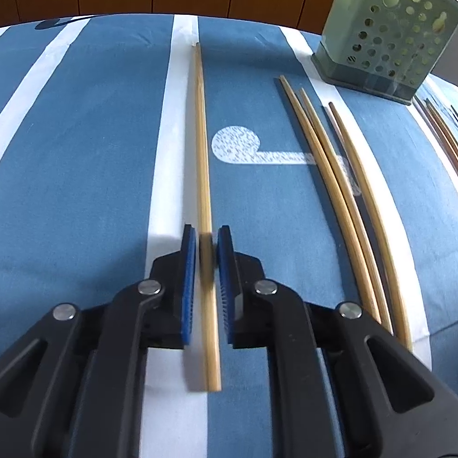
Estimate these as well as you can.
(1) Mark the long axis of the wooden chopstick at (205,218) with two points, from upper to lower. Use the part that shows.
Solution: (197,42) and (213,391)
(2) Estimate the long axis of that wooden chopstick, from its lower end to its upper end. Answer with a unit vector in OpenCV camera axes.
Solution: [-0.09, -0.90, 0.43]
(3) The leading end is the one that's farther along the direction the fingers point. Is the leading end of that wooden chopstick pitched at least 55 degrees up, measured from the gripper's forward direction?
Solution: nope
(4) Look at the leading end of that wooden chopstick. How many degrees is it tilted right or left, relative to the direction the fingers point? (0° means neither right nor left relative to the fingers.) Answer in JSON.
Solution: {"direction": "left", "degrees": 3}
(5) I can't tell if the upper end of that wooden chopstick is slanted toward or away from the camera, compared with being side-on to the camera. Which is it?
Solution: away
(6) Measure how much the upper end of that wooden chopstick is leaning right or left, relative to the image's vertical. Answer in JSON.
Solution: {"direction": "left", "degrees": 3}
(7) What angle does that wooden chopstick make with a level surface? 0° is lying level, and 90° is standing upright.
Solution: 0 degrees
